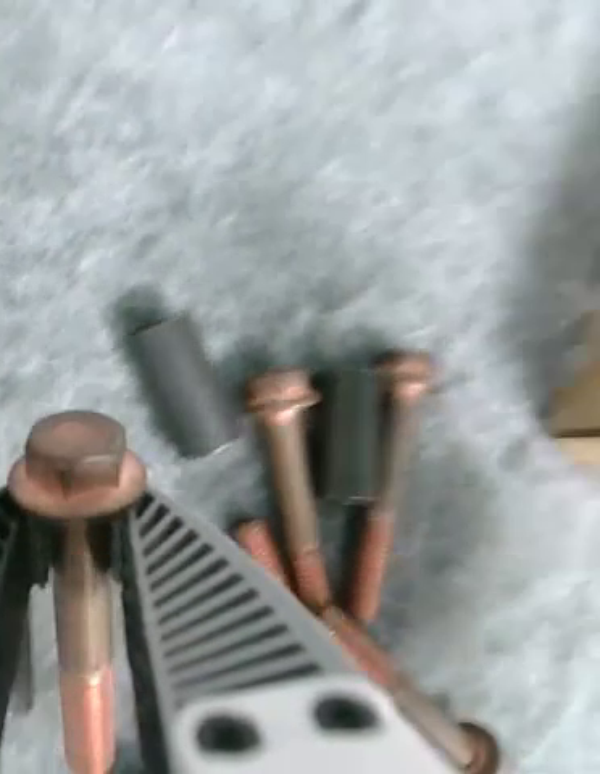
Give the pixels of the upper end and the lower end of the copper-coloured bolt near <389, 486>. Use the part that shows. <418, 353> and <361, 621>
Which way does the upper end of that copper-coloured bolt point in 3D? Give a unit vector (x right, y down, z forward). (0.21, -0.97, 0.16)
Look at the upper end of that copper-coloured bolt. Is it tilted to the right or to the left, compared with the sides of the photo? Right
